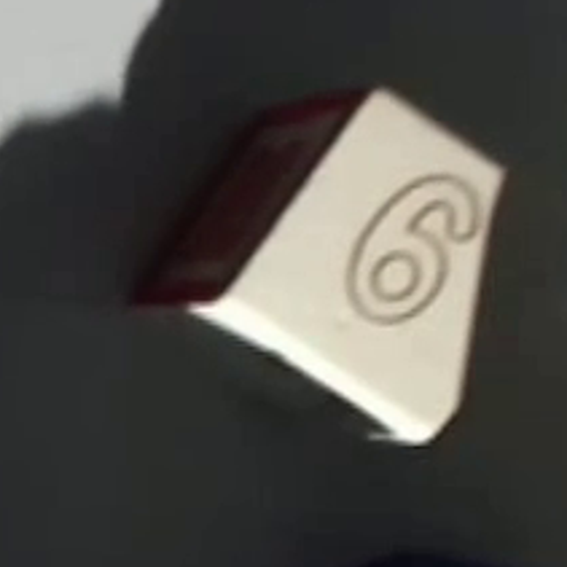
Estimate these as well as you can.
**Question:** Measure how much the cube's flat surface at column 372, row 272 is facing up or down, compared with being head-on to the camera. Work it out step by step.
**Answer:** Normal (right, down, forward): (0.39, 0.01, -0.92)
Result: Down by 1°

